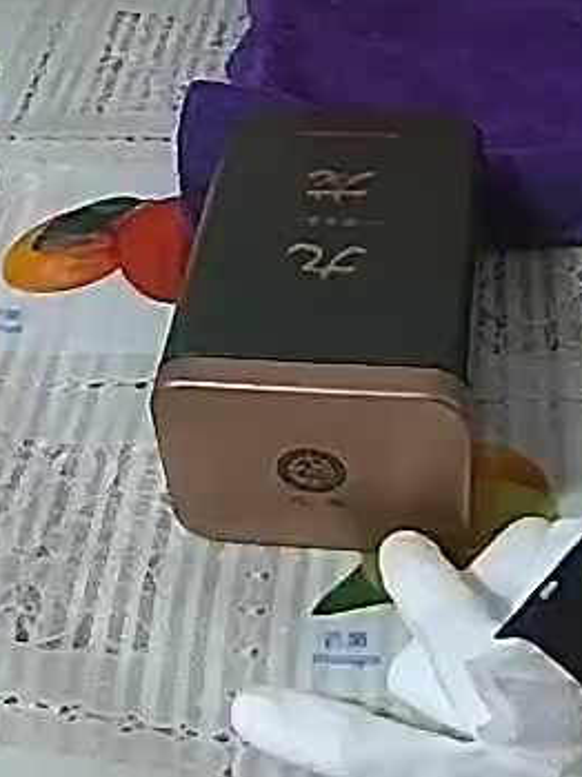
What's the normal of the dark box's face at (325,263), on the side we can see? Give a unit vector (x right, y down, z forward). [-0.08, -0.68, -0.73]
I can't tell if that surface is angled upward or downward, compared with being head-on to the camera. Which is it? Up.
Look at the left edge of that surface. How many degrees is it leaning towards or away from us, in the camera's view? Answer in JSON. {"direction": "away", "degrees": 5}
